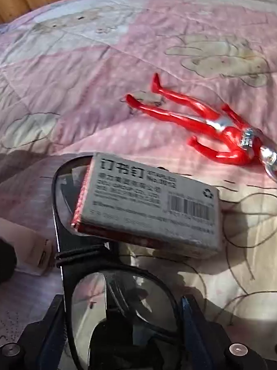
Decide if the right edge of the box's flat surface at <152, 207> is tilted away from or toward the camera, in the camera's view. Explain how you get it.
Normal (right, down, forward): (0.31, -0.44, -0.84)
Result: Away from the camera

